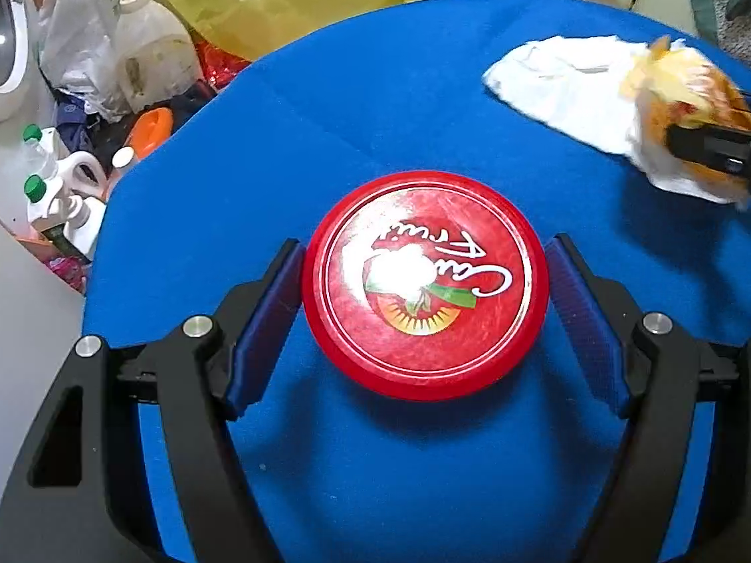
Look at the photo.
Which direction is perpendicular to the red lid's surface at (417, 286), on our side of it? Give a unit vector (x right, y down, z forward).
(-0.10, -0.27, -0.96)
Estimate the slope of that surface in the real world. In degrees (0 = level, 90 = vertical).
7°.
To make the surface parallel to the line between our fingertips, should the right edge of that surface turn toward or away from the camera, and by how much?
Turn it away from the camera by 1°.
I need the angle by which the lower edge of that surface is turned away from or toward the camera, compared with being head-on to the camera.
Toward the camera by 15°.
